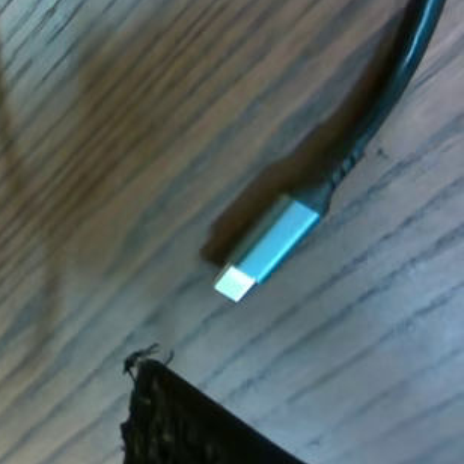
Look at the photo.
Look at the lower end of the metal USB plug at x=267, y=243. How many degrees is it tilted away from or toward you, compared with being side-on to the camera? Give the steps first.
Ends: lower x=222, y=294; upper x=316, y=189
Axis, upper to lower (right, down, forward): x=-0.60, y=0.79, z=0.12
Result: 6° away from me
